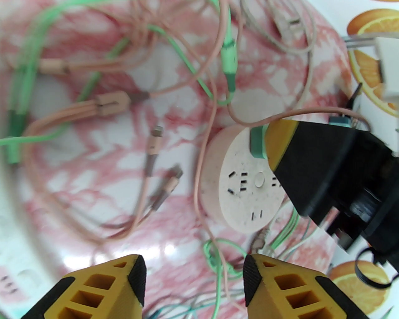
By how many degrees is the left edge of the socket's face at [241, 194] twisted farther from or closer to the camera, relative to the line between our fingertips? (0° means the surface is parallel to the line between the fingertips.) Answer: closer to the camera by 28 degrees
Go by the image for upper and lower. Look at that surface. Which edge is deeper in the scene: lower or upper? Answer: the lower edge
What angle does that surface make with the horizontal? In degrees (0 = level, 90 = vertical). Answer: 1 degree
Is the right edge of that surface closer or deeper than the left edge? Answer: deeper
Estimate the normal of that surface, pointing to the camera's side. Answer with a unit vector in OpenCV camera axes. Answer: (0.54, 0.10, -0.84)
